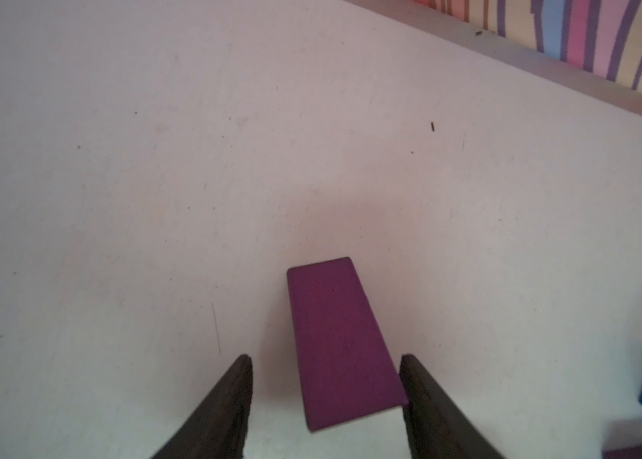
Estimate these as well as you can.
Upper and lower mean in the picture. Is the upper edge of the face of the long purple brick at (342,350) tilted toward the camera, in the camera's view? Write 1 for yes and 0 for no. 0
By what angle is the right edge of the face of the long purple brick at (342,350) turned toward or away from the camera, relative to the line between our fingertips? 0 deg
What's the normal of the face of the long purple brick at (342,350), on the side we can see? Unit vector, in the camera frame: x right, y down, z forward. x=-0.01, y=-0.75, z=-0.66
